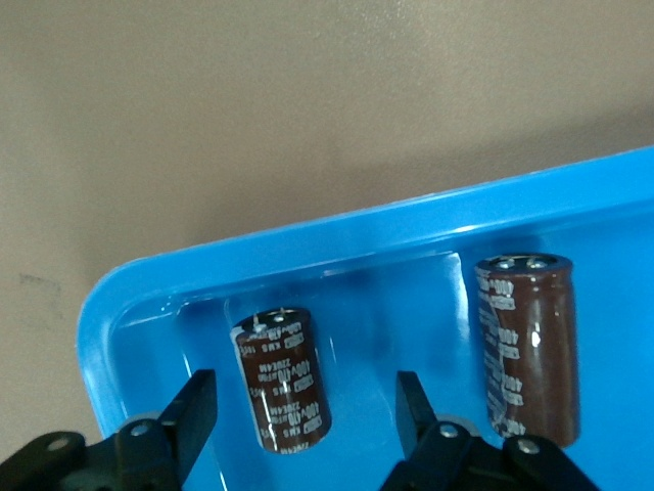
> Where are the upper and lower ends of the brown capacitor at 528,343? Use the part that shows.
522,253 and 536,443
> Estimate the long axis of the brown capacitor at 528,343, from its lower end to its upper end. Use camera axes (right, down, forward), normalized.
x=-0.15, y=-0.98, z=-0.14
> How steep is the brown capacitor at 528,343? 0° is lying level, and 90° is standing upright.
0 degrees
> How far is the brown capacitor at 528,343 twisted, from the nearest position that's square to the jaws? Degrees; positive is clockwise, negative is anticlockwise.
-8
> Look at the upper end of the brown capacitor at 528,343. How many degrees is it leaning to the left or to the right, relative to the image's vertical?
4 degrees left
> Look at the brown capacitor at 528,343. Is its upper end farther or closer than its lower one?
Closer
